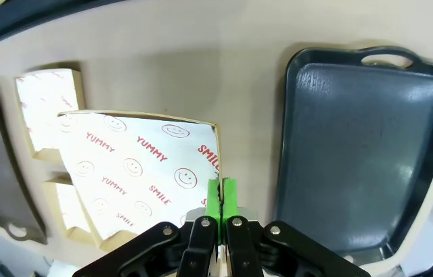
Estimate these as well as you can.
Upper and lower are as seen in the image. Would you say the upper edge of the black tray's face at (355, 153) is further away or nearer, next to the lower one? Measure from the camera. Nearer
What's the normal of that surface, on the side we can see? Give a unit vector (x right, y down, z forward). x=-0.06, y=0.41, z=-0.91
